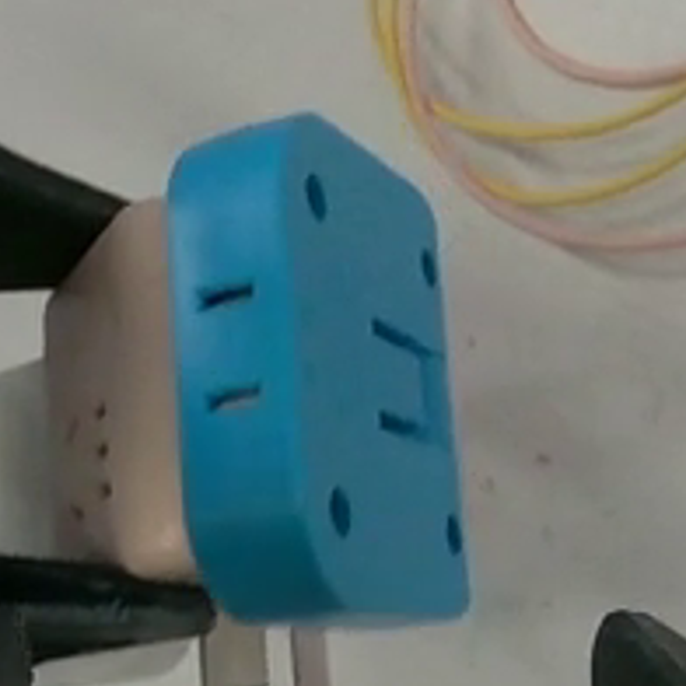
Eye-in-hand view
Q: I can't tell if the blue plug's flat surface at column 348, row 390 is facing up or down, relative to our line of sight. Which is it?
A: Up
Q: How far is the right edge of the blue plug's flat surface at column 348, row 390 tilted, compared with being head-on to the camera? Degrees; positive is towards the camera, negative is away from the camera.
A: -59
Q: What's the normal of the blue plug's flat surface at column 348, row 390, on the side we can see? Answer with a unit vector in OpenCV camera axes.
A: (0.84, -0.18, -0.51)
